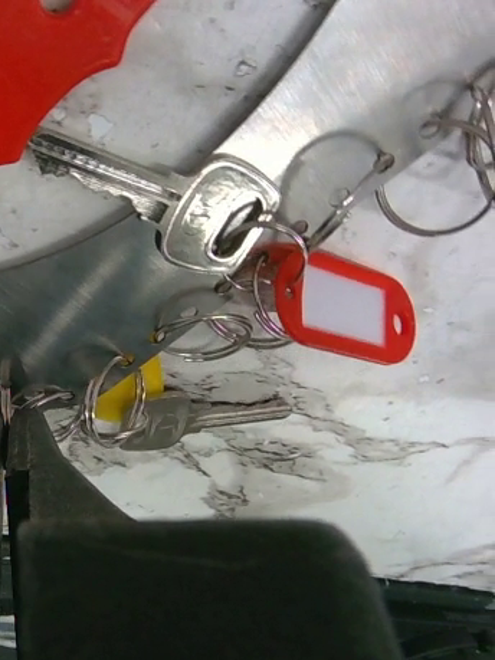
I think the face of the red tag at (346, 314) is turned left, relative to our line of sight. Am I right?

no

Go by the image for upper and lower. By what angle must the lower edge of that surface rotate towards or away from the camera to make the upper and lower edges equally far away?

turn it towards the camera by 1°

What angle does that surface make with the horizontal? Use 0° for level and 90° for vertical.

38°

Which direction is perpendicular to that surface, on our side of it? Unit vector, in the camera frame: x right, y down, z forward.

[0.63, 0.04, -0.77]

